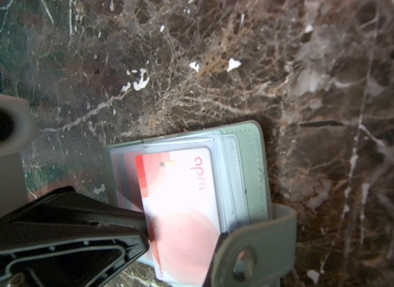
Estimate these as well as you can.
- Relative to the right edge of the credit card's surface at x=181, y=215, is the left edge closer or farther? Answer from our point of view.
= Farther.
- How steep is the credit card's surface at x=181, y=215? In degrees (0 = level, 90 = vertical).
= 9 deg.
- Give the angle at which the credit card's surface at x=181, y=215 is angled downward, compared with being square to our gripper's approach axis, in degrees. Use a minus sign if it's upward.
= -18
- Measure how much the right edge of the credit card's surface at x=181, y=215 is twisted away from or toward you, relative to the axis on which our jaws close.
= 21 deg toward.
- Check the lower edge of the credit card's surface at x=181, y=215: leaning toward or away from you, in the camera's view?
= Away.
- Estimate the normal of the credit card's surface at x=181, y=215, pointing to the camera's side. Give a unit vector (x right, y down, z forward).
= [-0.51, 0.12, -0.85]
